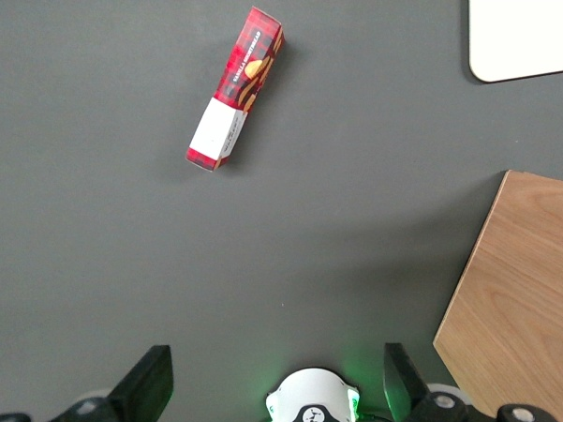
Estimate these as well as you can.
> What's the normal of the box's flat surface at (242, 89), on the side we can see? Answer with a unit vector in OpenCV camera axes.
x=-0.02, y=0.21, z=-0.98
